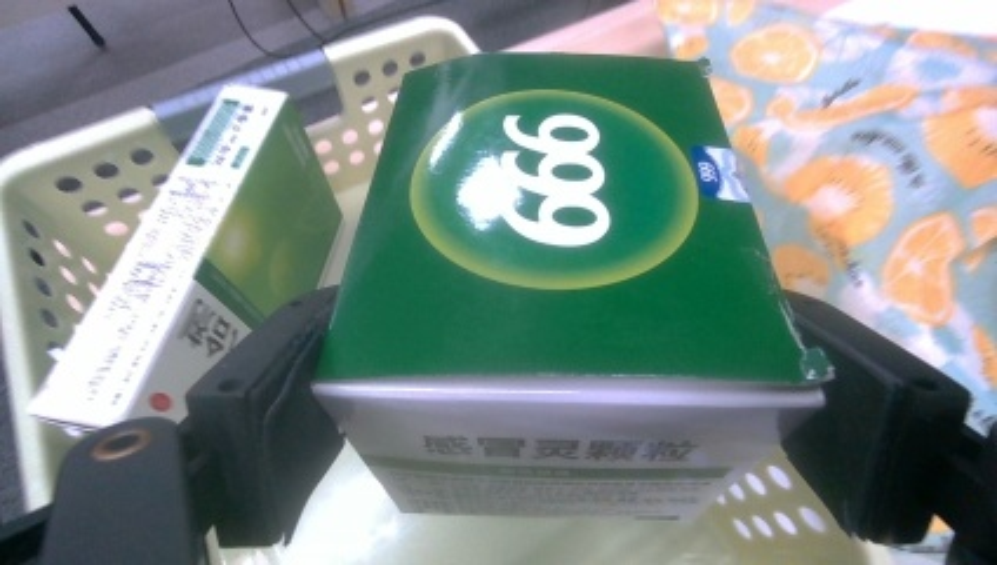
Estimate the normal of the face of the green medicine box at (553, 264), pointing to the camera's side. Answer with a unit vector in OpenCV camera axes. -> (-0.04, -0.57, -0.82)
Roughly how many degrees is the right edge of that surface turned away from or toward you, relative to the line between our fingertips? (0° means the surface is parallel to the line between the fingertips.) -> Toward by 2°
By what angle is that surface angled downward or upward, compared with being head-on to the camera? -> Up by 37°
